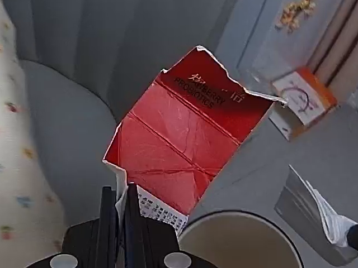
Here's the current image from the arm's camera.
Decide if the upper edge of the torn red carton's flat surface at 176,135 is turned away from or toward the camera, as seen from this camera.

away from the camera

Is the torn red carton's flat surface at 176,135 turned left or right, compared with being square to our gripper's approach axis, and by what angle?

10 deg left

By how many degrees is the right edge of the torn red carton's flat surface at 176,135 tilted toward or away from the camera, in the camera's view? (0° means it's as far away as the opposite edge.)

2 deg away from the camera

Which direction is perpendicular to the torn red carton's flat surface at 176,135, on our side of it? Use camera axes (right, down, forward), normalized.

(0.05, -0.15, -0.99)

